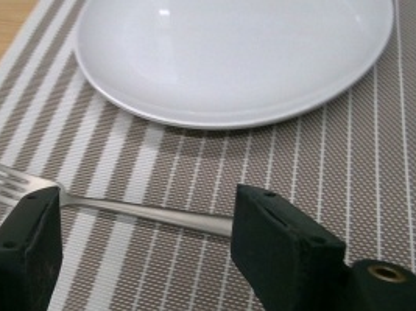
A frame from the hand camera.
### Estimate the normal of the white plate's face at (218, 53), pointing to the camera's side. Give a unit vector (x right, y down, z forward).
[0.04, -0.54, -0.84]

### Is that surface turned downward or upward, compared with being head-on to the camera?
upward

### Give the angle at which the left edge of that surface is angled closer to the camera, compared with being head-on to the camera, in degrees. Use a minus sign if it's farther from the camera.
3

